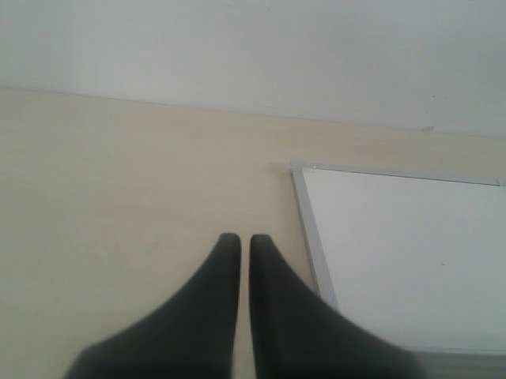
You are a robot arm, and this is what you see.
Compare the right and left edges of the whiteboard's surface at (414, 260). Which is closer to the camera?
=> The left edge.
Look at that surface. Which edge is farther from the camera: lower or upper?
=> The upper edge.
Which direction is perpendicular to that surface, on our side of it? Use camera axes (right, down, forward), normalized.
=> [0.09, -0.82, -0.57]
